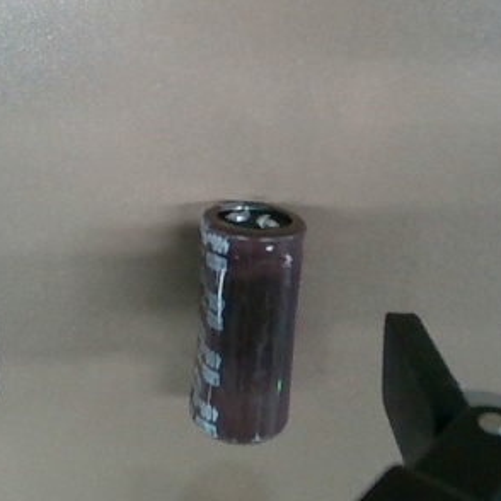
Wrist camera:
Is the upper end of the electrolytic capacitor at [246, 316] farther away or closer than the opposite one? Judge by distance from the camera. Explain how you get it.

Ends: upper [253, 201]; lower [238, 443]
Axis, lower to upper (right, down, forward): (0.06, -0.94, -0.33)
Result: closer

